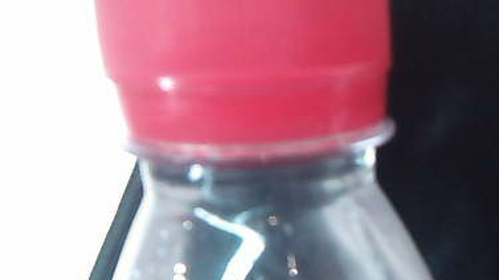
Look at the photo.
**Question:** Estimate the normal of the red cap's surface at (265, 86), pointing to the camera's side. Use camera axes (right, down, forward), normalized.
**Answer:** (-0.44, 0.24, -0.87)

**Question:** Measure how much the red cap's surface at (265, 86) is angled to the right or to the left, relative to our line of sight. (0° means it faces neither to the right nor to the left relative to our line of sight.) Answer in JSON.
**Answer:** {"direction": "left", "degrees": 25}

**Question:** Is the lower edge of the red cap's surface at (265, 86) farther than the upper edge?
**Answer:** Yep.

